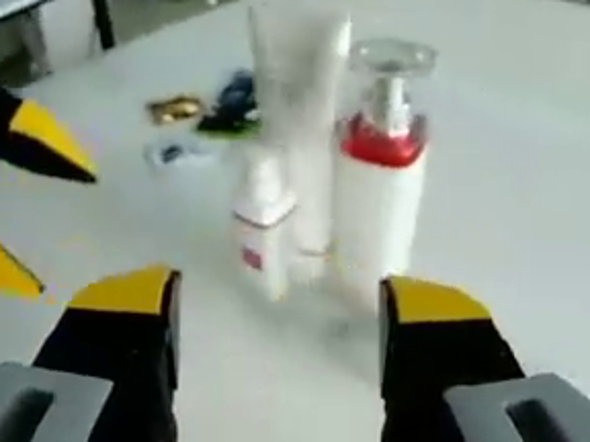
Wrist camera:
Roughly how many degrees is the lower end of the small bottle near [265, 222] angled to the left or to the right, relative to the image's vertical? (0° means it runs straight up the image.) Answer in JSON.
{"direction": "right", "degrees": 2}

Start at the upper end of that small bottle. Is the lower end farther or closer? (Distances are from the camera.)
farther

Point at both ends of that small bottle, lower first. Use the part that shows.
[268, 300] and [262, 143]

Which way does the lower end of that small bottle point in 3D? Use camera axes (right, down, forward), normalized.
[0.00, 0.81, 0.59]

